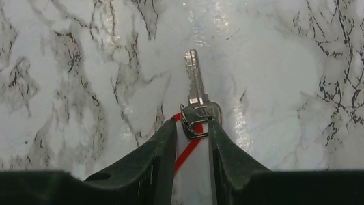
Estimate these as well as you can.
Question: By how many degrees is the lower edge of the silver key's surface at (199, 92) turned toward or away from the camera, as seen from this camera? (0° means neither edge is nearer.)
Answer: Toward by 2°

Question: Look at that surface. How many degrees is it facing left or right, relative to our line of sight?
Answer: 0°

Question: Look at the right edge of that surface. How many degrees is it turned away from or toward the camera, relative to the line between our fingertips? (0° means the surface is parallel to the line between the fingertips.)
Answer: Away by 1°

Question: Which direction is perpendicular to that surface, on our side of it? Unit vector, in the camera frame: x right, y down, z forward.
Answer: [-0.06, 0.00, -1.00]

